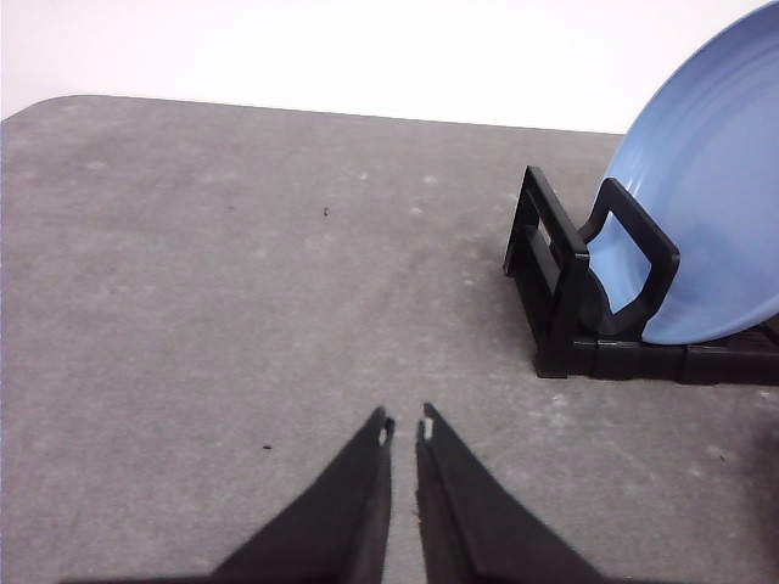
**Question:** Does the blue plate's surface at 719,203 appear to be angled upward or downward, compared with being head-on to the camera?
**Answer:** Up

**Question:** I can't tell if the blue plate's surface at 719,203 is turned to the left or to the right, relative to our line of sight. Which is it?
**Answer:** Left

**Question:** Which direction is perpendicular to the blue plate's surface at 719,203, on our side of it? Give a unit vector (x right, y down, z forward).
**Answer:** x=-0.92, y=-0.32, z=-0.24

